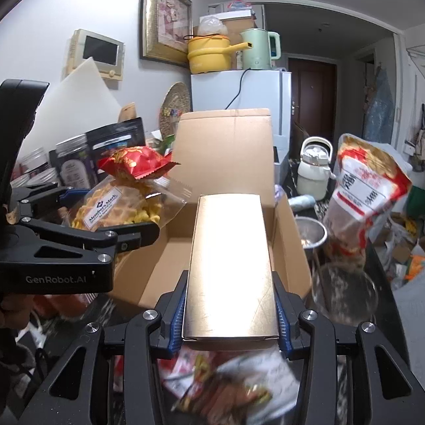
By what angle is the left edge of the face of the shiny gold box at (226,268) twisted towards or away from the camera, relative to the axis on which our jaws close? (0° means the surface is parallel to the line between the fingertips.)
3 deg away from the camera
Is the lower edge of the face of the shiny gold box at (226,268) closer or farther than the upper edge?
closer
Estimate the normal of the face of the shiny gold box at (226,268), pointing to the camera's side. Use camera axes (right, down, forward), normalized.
(-0.10, -0.72, -0.69)
